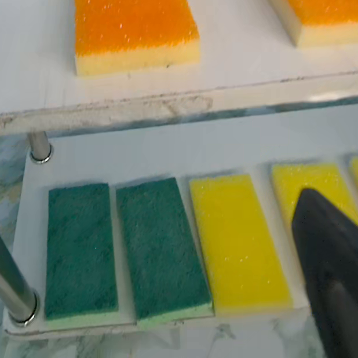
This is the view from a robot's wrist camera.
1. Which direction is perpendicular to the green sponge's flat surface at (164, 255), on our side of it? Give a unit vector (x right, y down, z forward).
[0.00, -0.54, -0.84]
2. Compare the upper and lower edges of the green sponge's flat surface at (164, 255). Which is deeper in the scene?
the upper edge
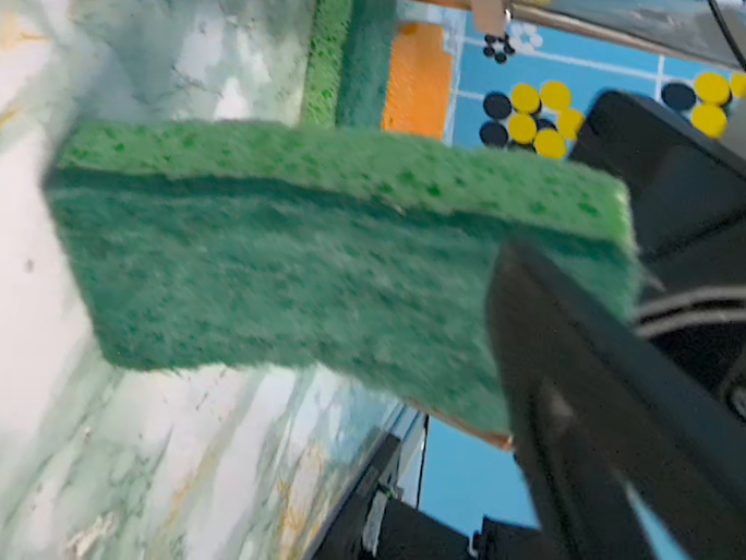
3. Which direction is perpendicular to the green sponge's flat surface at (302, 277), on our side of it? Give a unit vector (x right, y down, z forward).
[-0.04, 0.83, -0.55]
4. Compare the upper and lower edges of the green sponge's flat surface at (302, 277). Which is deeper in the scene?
the lower edge
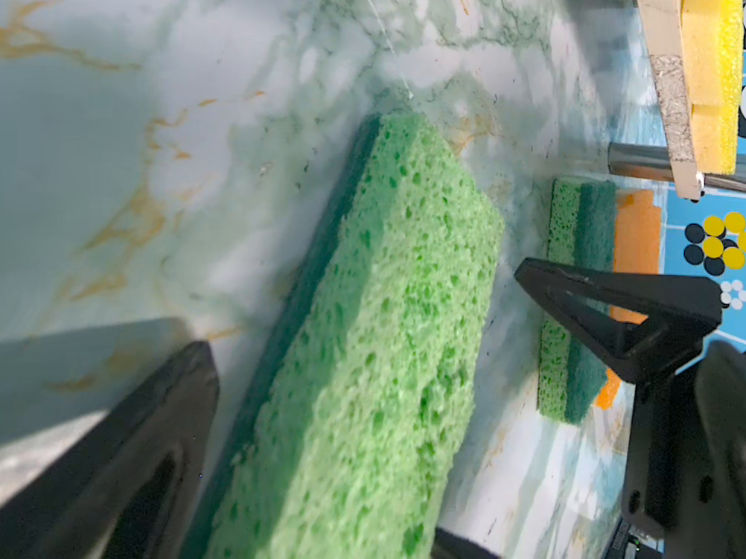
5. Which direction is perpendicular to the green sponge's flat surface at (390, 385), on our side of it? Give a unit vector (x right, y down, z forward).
[0.78, 0.16, -0.60]
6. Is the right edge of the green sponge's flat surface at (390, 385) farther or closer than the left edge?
farther
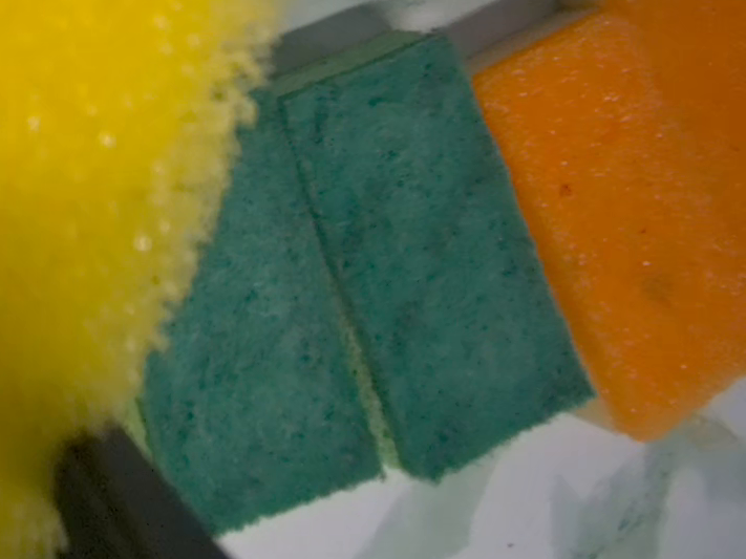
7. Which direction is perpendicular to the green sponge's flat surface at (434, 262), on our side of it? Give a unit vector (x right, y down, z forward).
[0.70, 0.18, -0.69]
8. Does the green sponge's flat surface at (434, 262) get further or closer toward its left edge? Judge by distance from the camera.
closer
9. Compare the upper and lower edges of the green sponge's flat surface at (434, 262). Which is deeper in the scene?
the lower edge
